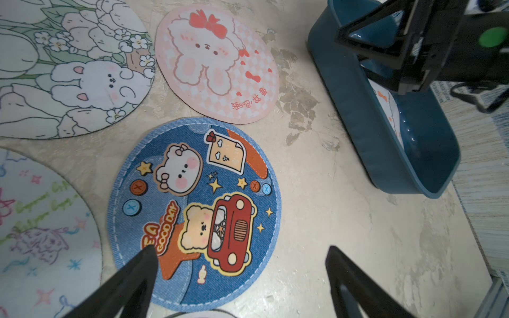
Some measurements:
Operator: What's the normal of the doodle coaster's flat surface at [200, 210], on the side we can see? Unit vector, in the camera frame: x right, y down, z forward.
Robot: [0.46, -0.25, -0.85]
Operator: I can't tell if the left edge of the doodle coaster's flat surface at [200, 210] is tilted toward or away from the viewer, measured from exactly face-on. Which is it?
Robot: Toward the viewer.
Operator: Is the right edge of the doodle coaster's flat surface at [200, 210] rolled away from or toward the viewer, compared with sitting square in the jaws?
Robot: Away from the viewer.
